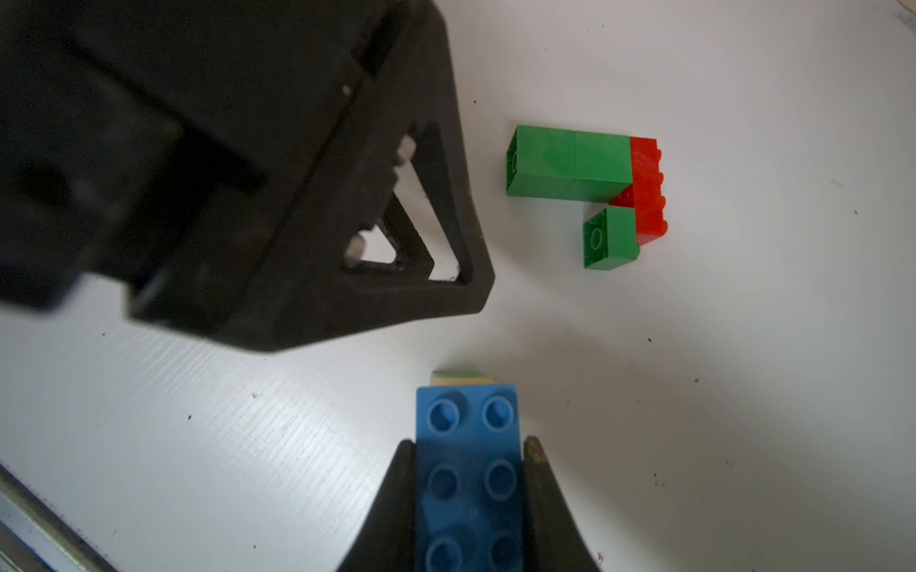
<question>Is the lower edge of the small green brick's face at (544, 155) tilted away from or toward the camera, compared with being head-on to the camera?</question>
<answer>toward the camera</answer>
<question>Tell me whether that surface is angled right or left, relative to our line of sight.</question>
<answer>right</answer>
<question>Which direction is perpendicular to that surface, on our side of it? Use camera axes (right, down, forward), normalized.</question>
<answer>x=0.11, y=-0.16, z=-0.98</answer>
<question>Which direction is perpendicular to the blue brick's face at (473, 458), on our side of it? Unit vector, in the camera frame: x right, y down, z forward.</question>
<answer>x=0.01, y=-0.25, z=-0.97</answer>
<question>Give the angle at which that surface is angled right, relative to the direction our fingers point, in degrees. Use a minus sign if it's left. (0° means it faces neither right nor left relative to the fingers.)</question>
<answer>2</answer>
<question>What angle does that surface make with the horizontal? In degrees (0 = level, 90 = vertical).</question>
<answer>7°</answer>
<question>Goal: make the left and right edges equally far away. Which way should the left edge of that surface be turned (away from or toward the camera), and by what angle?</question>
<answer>turn it 3° away from the camera</answer>
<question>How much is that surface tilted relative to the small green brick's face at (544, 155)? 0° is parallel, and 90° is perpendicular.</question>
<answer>8°</answer>
